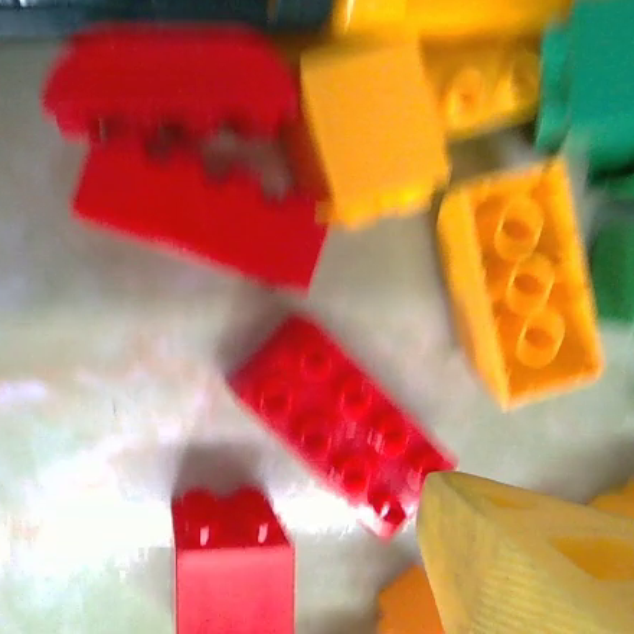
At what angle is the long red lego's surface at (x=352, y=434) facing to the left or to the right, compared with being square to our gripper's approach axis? 8° right
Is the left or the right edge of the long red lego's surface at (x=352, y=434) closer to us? left
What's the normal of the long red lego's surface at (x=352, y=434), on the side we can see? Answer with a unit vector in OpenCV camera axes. [0.32, 0.09, -0.94]
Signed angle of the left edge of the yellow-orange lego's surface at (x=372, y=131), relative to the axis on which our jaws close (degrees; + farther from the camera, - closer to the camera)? -5
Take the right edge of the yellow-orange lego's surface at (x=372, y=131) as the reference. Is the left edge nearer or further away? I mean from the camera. nearer
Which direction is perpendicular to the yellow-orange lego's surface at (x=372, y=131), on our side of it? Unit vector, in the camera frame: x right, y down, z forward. [0.28, 0.12, -0.95]
